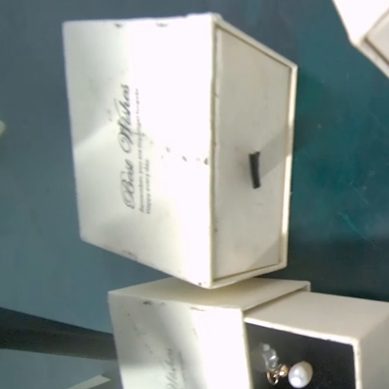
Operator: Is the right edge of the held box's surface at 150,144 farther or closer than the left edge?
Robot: closer
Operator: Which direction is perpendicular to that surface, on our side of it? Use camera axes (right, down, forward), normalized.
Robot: [-0.81, 0.03, -0.58]
